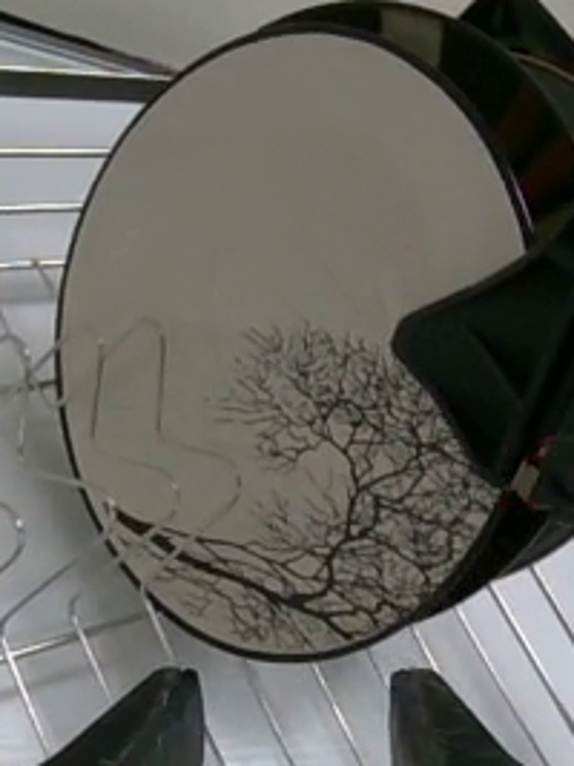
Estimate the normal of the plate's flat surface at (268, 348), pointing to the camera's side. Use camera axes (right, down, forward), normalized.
x=-0.58, y=-0.03, z=-0.82

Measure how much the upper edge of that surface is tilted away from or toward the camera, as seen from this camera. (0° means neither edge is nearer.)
away from the camera by 4°

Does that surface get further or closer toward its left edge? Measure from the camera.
further

